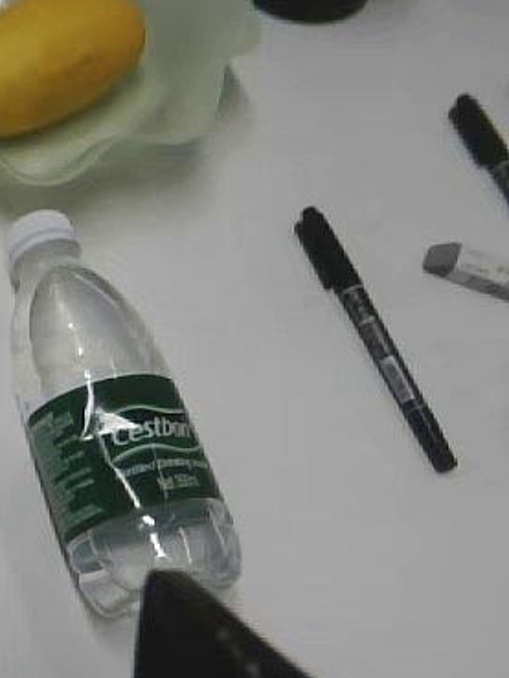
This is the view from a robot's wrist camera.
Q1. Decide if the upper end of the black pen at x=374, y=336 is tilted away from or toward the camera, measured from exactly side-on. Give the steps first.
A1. Ends: upper x=302, y=210; lower x=451, y=469
Axis, lower to upper (right, down, forward): x=-0.39, y=-0.83, z=0.40
Result: away from the camera

